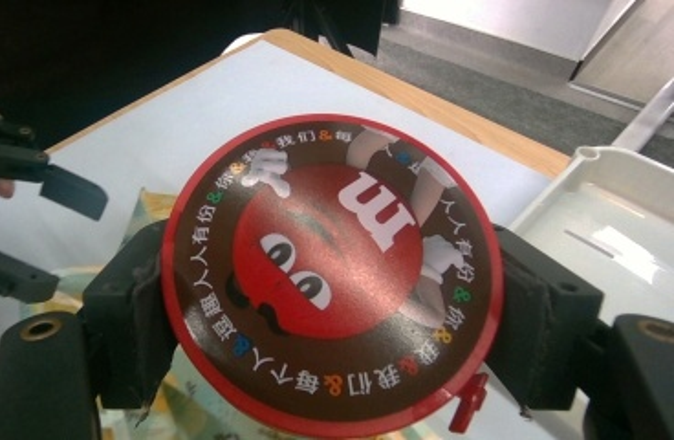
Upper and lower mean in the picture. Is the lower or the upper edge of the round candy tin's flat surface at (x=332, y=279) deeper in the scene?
upper
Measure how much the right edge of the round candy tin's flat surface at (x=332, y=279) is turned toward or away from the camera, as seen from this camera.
away by 8°
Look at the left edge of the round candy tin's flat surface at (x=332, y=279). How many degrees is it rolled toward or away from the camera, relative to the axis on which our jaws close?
0°
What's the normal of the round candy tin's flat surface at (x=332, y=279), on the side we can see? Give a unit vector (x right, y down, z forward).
x=0.13, y=-0.43, z=-0.89
